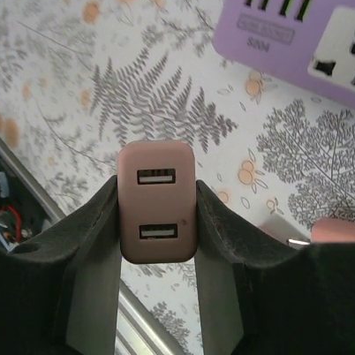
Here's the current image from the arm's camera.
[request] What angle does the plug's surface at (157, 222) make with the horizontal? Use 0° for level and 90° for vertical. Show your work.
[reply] Normal (right, down, forward): x=0.04, y=0.18, z=-0.98
Up: x=-0.62, y=0.16, z=-0.77
Result: 41 degrees
